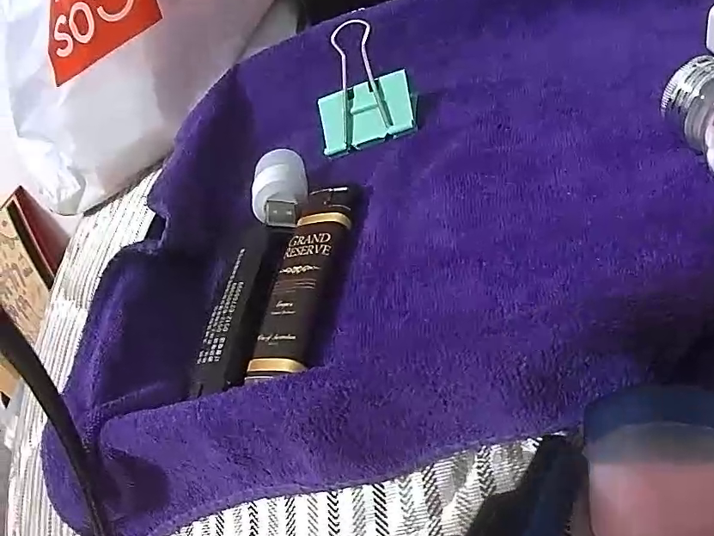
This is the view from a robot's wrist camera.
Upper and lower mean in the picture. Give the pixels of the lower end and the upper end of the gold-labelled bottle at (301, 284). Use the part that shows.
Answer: (272, 392) and (339, 179)
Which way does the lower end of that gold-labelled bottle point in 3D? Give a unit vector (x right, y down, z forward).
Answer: (-0.23, 0.79, -0.57)
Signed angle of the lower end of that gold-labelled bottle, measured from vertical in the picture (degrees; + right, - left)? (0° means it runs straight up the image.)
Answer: -17
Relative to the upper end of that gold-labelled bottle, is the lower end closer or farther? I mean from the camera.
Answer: closer
